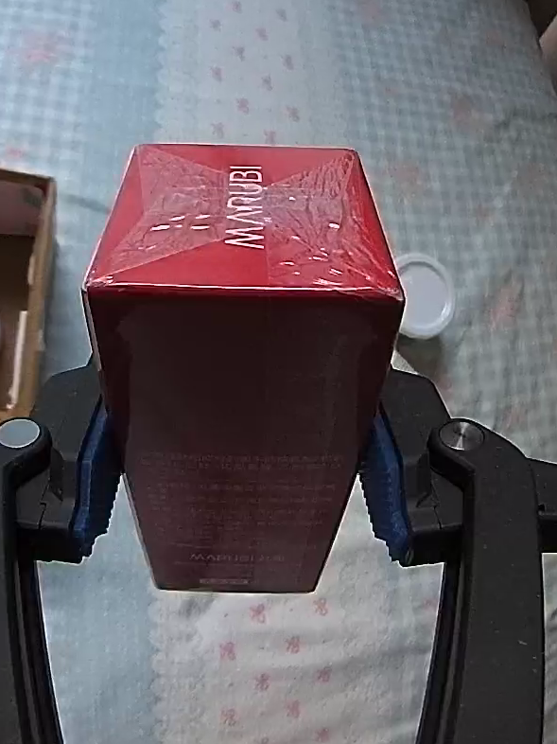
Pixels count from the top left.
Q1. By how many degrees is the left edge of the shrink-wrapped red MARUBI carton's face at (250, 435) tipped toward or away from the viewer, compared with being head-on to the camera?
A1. 1 deg toward the viewer

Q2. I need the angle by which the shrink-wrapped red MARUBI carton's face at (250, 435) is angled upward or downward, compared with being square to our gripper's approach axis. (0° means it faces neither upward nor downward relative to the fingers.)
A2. 12 deg downward

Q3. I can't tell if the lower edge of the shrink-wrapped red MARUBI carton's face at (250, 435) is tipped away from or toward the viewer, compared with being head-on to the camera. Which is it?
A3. away from the viewer

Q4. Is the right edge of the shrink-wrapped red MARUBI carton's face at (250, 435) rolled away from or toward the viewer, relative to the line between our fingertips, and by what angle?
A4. 0 deg

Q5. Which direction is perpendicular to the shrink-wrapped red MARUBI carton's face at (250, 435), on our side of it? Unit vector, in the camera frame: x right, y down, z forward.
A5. x=0.05, y=0.73, z=-0.69

